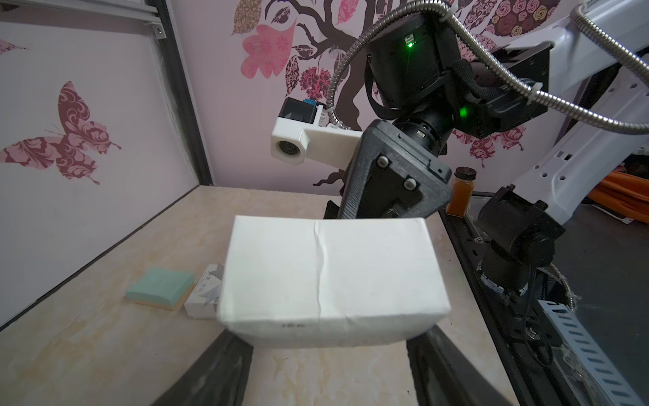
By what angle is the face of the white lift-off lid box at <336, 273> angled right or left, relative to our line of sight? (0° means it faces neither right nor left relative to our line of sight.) 6 degrees right
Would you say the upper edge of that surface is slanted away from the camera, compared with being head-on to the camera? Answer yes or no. yes
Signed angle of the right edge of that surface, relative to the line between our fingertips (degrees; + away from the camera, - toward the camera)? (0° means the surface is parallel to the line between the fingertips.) 4
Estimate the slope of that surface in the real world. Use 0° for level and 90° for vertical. 24 degrees
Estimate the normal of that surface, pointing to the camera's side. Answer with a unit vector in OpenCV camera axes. (0.05, -0.59, -0.80)
